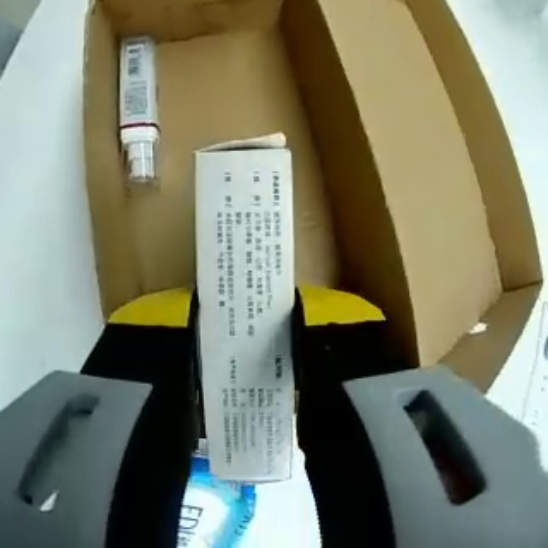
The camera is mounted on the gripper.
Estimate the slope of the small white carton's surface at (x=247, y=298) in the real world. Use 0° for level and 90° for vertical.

8°

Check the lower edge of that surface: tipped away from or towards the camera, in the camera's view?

Away from the camera

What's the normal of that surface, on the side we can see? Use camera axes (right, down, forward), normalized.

(0.12, 0.15, -0.98)

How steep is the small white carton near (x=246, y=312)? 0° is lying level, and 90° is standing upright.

8°

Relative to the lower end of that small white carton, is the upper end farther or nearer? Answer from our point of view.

Nearer

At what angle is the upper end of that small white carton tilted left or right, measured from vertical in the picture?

1° left

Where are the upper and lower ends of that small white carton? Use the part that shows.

(x=244, y=134) and (x=248, y=483)

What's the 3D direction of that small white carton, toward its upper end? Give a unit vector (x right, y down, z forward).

(-0.01, -0.99, -0.15)

